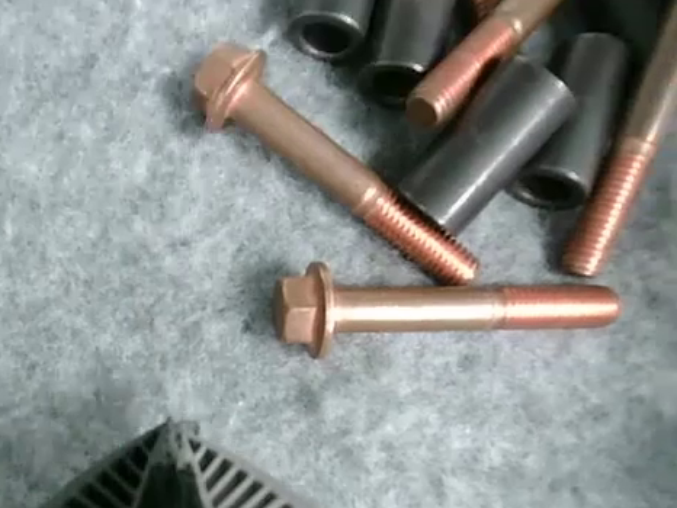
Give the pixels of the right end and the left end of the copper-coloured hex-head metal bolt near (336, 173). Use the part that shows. (470, 281) and (201, 64)
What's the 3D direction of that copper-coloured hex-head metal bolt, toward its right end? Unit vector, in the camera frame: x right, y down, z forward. [0.77, 0.63, 0.05]
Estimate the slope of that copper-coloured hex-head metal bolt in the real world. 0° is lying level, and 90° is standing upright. 4 deg.
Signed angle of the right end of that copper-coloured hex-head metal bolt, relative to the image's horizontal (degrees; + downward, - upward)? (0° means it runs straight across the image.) 39
